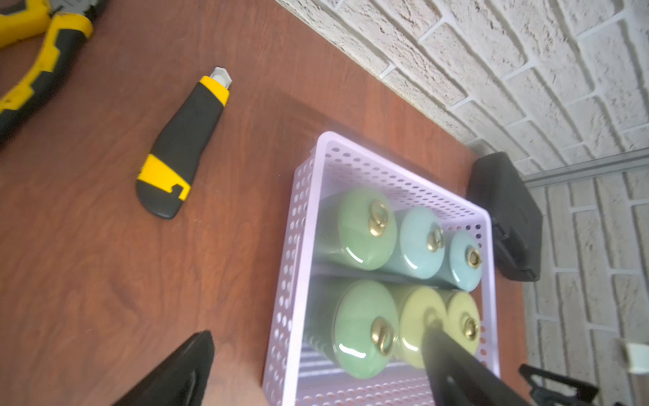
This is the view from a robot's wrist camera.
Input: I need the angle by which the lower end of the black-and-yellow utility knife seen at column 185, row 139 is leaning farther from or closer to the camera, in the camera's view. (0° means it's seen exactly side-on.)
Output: 25 degrees closer to the camera
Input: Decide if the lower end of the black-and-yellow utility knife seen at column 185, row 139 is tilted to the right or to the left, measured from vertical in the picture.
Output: To the left
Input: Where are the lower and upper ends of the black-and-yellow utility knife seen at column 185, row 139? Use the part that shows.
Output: column 146, row 211 and column 223, row 68
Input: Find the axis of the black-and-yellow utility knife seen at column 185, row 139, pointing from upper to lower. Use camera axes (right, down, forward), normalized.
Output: x=-0.24, y=0.89, z=-0.38
